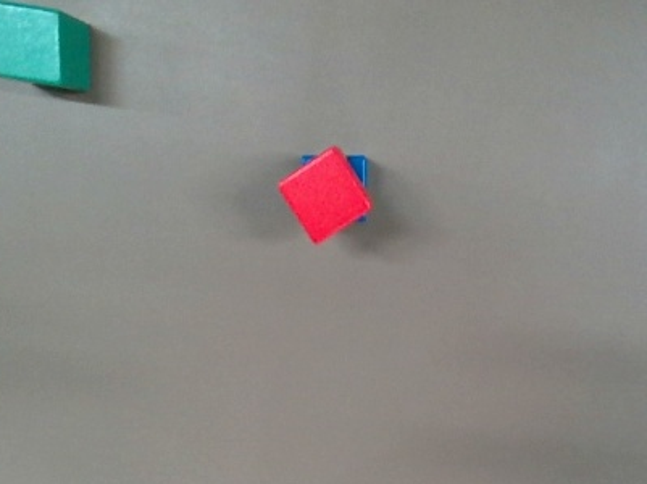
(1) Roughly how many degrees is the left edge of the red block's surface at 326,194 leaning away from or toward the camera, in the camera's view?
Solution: Away from the camera by 3°.
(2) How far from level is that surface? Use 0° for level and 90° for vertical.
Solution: 3°.
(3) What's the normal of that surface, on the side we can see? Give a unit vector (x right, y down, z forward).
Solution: (-0.05, 0.15, -0.99)
